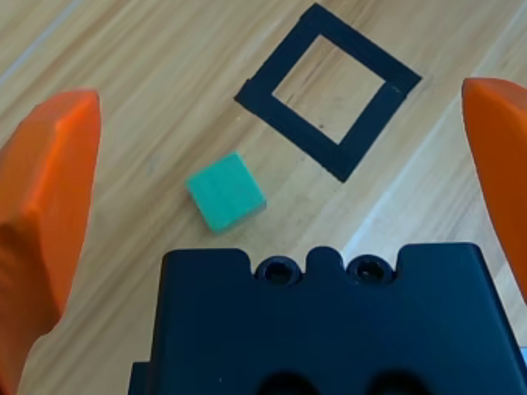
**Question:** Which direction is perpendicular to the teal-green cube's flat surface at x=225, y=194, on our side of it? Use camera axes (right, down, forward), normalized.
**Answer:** [-0.05, -0.14, -0.99]

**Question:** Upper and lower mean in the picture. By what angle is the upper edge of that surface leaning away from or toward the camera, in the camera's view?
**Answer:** Away by 8 deg

